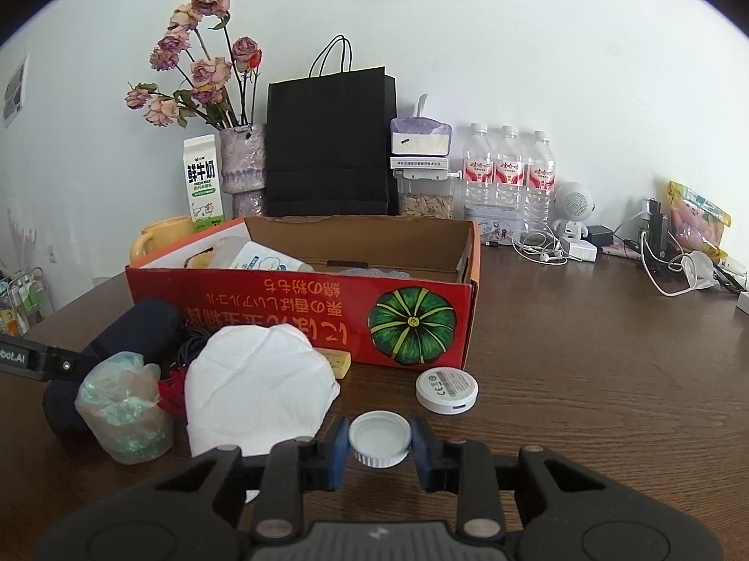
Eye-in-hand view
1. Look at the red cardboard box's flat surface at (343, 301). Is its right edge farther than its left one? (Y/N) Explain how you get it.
Normal (right, down, forward): x=-0.25, y=0.37, z=-0.89
Result: N
